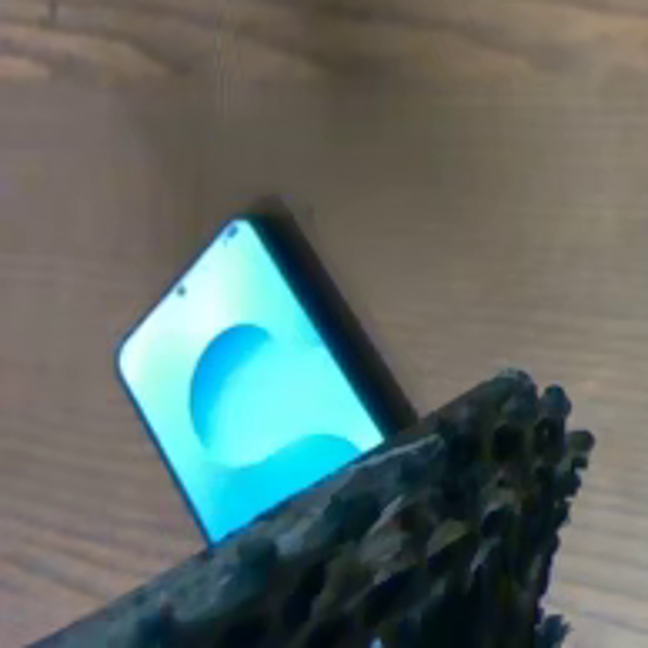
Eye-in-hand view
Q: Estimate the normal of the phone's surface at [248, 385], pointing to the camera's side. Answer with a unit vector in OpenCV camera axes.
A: x=-0.76, y=0.04, z=-0.65
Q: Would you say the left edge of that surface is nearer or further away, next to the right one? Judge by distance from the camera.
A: further away
